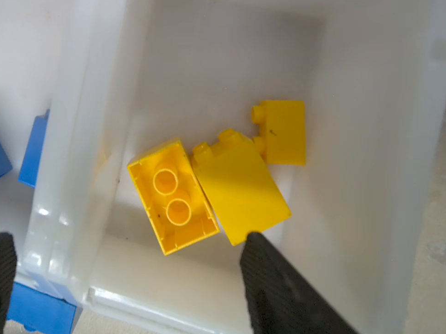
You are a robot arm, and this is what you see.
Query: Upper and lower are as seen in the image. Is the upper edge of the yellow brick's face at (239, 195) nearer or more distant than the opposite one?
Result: Nearer.
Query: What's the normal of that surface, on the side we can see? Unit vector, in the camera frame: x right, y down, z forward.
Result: [0.19, 0.26, -0.95]
